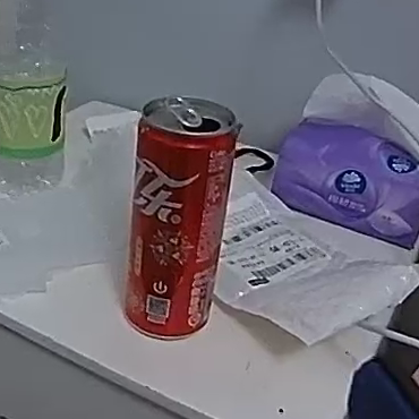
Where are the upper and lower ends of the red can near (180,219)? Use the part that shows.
(191,97) and (166,340)
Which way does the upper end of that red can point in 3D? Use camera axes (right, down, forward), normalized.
[0.10, -0.87, -0.47]
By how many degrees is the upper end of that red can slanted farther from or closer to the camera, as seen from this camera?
30° closer.
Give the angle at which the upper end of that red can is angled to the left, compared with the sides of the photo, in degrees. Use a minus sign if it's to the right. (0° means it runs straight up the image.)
-6
